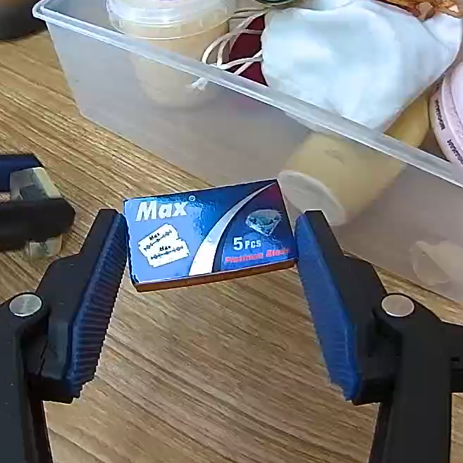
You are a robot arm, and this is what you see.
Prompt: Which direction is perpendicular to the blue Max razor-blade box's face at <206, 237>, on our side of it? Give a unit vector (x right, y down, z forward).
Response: [0.05, -0.36, -0.93]

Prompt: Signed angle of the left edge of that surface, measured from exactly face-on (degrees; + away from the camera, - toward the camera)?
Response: 0

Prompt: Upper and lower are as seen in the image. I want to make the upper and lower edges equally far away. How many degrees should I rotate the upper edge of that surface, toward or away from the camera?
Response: Turn it toward the camera by 21°.

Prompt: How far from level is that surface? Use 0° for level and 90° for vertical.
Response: 9°.

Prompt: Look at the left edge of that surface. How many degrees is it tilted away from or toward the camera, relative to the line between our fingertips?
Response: 0°.

